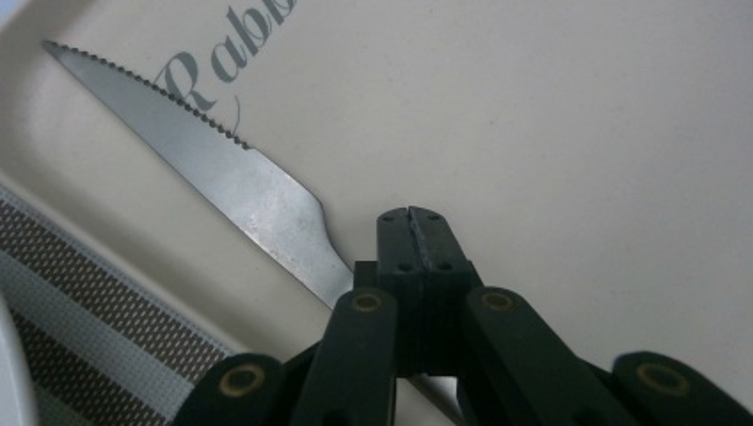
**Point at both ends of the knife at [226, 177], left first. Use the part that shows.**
[56, 33] and [353, 283]

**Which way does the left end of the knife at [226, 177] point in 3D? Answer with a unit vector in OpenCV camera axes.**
[-0.77, -0.63, 0.07]

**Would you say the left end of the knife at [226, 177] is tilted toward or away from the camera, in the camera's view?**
Away

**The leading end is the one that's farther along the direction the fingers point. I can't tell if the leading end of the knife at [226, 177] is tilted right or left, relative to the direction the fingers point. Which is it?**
Left

